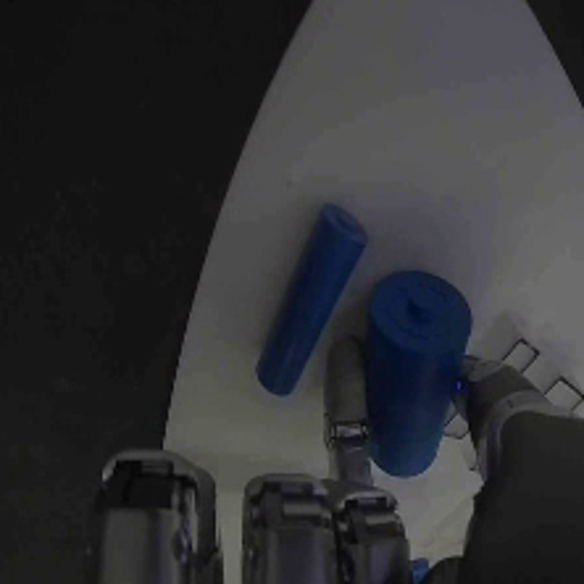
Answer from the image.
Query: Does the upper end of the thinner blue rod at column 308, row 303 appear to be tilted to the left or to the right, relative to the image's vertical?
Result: right
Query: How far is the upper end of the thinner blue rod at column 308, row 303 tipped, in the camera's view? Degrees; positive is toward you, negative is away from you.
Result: 30
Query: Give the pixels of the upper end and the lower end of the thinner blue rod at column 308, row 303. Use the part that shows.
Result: column 349, row 215 and column 270, row 393
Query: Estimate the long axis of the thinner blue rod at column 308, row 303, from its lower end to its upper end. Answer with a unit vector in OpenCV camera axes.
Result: [0.40, -0.78, -0.48]
